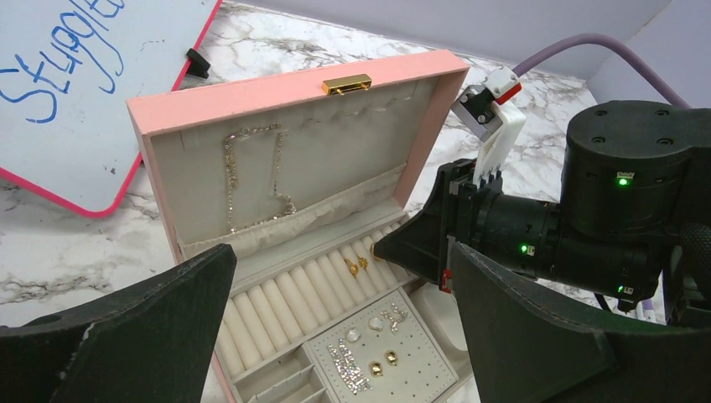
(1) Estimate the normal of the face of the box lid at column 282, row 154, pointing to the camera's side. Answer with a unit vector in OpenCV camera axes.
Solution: [0.55, 0.70, -0.45]
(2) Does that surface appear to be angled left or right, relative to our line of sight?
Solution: Right
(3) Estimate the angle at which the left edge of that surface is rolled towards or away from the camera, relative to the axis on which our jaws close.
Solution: Towards by 33°
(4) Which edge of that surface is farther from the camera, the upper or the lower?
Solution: Lower
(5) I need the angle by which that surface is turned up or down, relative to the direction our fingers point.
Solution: Down by 8°
